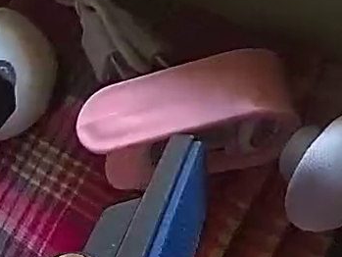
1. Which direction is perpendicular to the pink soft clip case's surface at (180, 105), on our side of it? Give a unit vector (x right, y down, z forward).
(-0.28, -0.50, -0.82)
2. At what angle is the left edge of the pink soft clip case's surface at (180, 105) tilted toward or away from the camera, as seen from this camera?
18 degrees away
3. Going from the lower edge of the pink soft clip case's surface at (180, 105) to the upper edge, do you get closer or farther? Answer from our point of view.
Farther
